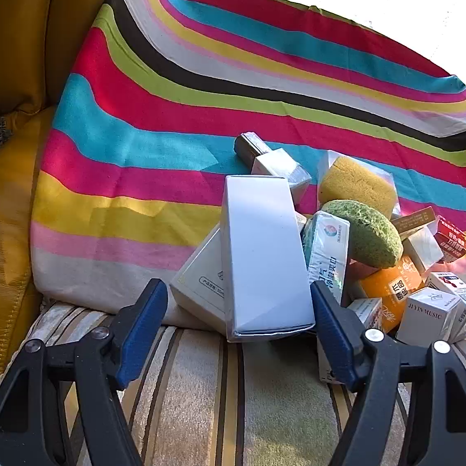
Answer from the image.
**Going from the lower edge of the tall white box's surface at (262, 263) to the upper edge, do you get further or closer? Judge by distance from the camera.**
Further.

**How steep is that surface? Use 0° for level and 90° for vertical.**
5°.

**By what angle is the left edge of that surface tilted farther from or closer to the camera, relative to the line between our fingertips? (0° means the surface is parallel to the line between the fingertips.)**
Closer by 2°.

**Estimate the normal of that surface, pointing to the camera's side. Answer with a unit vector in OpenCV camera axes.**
[0.04, -0.45, -0.89]

